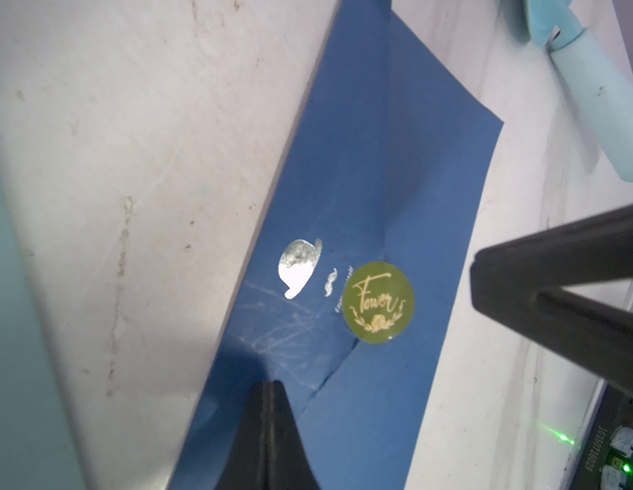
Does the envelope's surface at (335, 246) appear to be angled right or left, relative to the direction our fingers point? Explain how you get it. Normal (right, down, forward): x=0.57, y=0.05, z=-0.82
Fingers: x=-0.15, y=-0.46, z=0.87
Result: right
